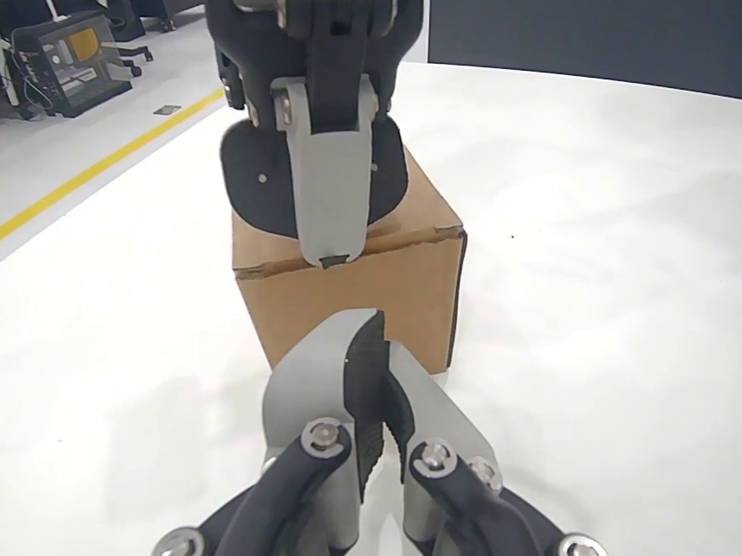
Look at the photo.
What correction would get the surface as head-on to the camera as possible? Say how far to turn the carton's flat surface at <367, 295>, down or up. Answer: Turn it 38° up
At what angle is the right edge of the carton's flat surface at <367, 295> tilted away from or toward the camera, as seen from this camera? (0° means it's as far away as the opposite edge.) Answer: 12° away from the camera
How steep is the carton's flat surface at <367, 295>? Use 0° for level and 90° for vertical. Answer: 86°
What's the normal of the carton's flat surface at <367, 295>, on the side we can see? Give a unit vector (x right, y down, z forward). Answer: (0.17, 0.57, -0.80)
